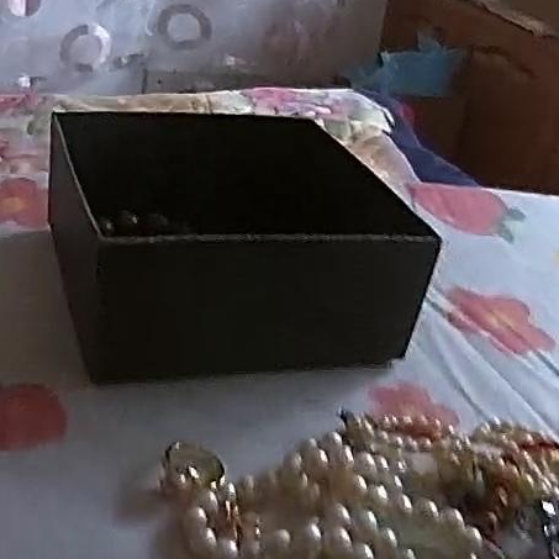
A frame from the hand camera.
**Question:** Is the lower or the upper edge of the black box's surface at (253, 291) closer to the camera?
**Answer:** Upper.

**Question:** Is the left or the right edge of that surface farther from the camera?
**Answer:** Right.

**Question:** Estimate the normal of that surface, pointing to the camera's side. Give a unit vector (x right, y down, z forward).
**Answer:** [0.36, 0.51, -0.78]

